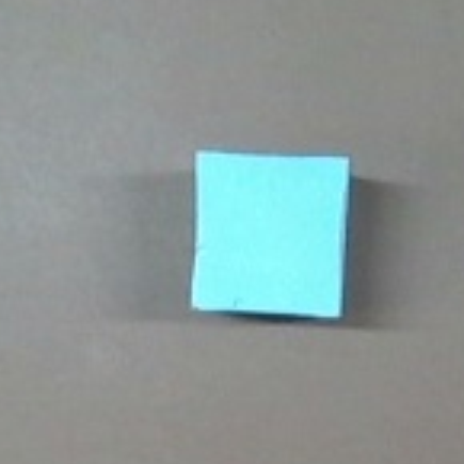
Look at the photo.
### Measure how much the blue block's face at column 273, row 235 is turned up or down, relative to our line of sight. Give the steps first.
Normal (right, down, forward): (-0.06, -0.07, -1.00)
Result: up by 4°

